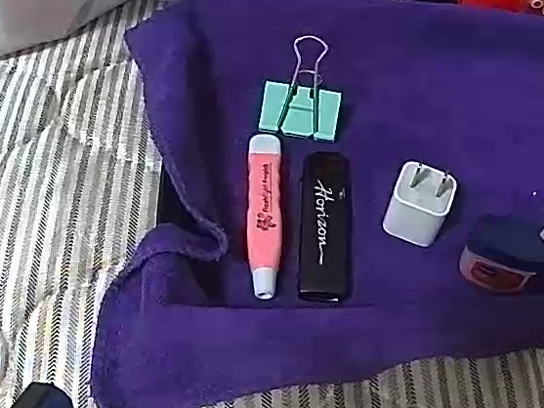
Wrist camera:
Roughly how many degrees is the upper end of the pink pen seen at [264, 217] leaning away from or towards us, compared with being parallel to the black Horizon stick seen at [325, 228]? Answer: Towards by 1 deg.
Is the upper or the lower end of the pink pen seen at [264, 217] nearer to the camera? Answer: Lower.
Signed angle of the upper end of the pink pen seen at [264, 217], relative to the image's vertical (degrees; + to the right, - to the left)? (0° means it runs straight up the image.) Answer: 0
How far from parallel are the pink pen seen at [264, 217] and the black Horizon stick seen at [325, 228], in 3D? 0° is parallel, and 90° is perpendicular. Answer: 4 deg.
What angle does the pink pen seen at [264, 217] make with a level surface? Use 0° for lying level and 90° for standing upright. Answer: 1 deg.
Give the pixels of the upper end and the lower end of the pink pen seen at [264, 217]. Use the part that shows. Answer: [265, 134] and [264, 300]
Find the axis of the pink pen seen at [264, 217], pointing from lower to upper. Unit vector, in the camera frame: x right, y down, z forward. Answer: x=0.00, y=-0.84, z=0.55
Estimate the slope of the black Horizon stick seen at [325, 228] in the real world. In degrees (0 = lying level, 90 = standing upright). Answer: 1 deg.
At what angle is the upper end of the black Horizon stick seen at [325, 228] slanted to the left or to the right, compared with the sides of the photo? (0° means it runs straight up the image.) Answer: Right by 1 deg.
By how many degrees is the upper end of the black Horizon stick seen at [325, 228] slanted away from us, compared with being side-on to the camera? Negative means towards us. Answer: 32
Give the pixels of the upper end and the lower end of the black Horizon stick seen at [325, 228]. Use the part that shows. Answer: [327, 152] and [323, 303]
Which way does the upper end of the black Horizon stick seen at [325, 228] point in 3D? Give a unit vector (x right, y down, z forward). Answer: x=0.07, y=-0.83, z=0.56
